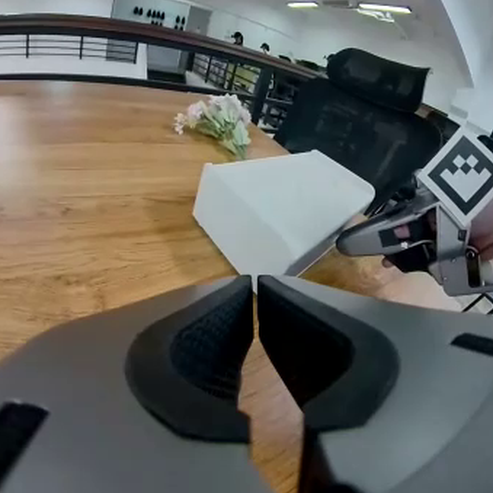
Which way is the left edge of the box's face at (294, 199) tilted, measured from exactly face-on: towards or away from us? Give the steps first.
Normal (right, down, forward): (0.29, -0.59, -0.75)
Result: towards us

